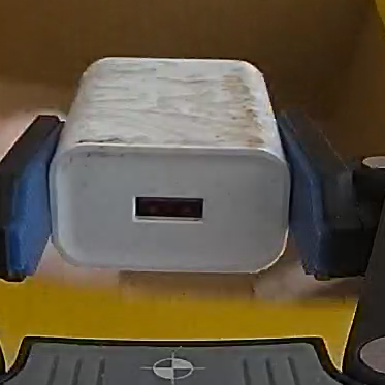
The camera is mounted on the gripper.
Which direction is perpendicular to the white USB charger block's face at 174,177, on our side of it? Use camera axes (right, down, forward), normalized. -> x=-0.03, y=0.51, z=-0.86
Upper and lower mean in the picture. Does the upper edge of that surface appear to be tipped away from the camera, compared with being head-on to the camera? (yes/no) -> no
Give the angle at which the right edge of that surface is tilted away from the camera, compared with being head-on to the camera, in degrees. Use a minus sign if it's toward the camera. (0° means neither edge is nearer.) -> -3
